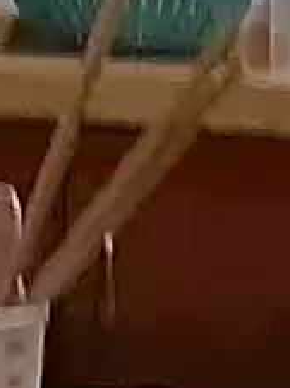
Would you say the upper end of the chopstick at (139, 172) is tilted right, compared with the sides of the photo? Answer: Yep
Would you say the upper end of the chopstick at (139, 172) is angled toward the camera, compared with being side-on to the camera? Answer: Yep
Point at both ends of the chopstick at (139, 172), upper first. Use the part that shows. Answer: (244, 39) and (33, 307)
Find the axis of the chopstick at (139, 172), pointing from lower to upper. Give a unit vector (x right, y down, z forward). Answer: x=0.61, y=-0.76, z=-0.24
